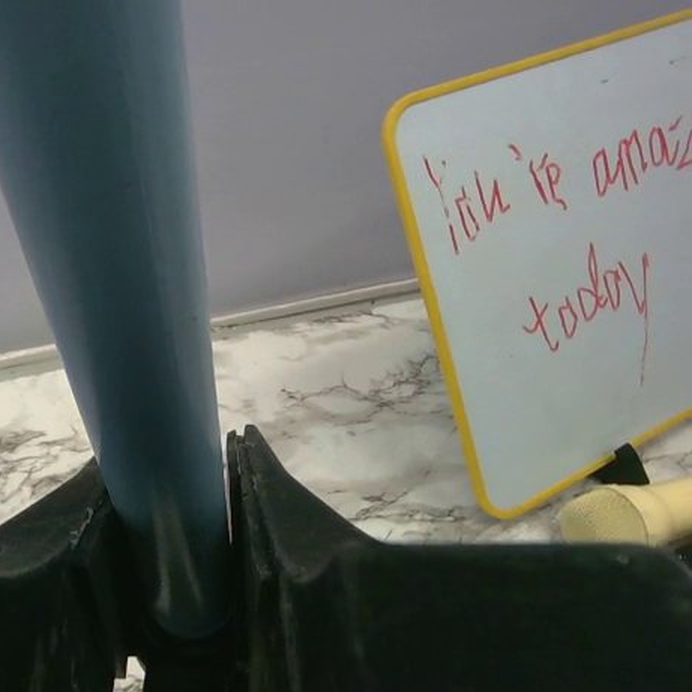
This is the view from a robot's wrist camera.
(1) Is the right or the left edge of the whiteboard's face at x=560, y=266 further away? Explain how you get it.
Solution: Normal (right, down, forward): x=0.51, y=0.06, z=-0.86
Result: right
